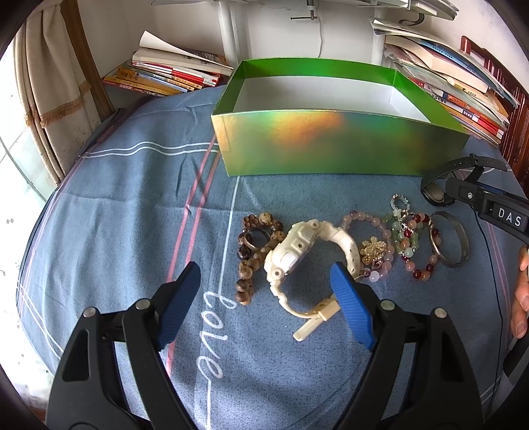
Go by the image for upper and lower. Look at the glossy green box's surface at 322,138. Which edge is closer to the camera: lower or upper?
upper
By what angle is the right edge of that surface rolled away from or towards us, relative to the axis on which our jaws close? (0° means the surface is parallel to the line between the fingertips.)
towards by 2°
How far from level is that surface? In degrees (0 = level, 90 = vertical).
89°
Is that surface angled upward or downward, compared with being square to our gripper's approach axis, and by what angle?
down by 41°
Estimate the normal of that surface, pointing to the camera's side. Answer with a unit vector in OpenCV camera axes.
x=-0.04, y=0.84, z=-0.54
